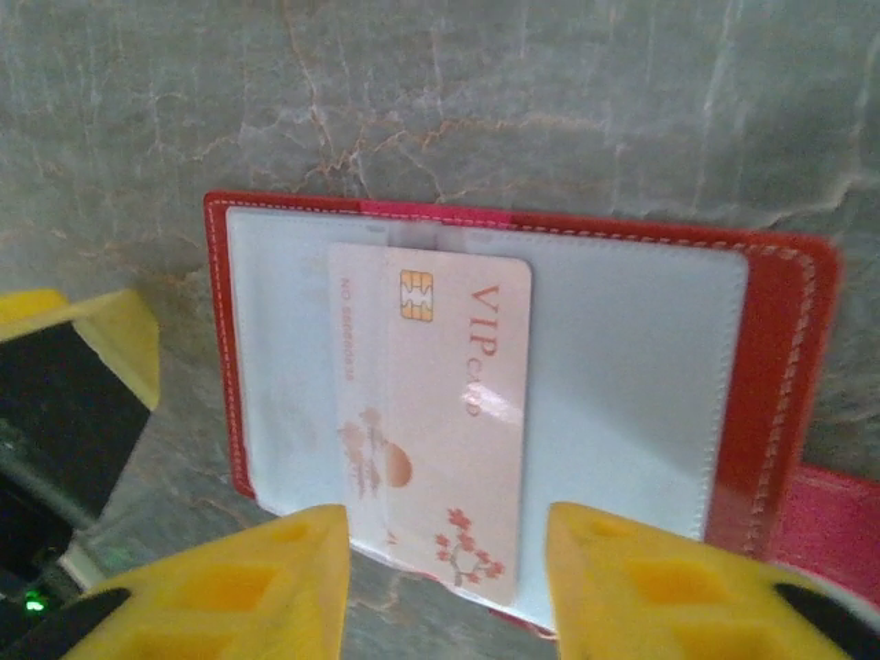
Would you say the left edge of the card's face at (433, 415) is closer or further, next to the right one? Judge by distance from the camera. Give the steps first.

Normal (right, down, forward): [-0.53, 0.22, -0.82]
Result: further

